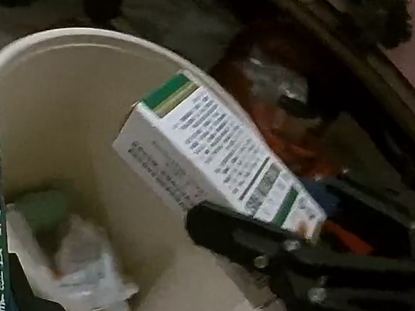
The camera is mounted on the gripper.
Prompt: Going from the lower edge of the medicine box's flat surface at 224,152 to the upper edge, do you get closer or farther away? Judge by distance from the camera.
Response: farther away

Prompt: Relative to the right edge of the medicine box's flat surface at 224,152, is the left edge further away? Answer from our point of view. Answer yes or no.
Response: no

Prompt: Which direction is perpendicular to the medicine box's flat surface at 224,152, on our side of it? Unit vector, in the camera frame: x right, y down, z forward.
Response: [0.51, -0.56, -0.65]

